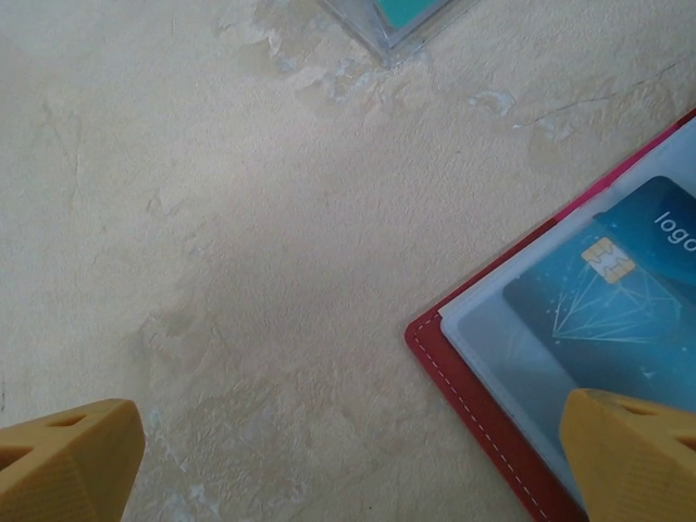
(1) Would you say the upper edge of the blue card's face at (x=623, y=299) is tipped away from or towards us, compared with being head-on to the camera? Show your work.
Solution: Normal (right, down, forward): (-0.31, -0.30, -0.90)
Result: away
